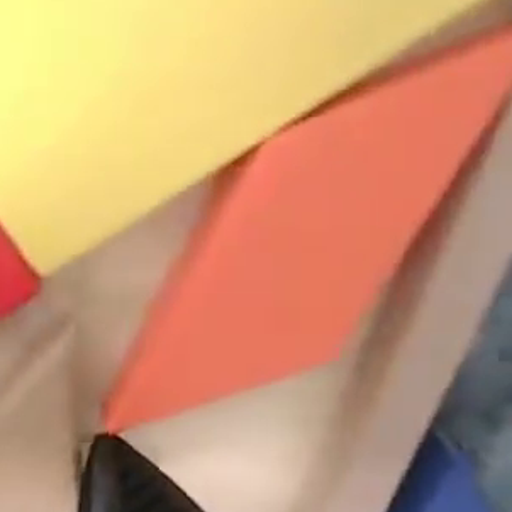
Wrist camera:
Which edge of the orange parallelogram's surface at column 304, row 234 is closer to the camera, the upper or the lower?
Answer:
Upper.
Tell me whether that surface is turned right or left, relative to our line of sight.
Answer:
Right.
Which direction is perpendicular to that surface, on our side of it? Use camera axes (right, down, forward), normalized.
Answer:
[0.29, 0.39, -0.88]
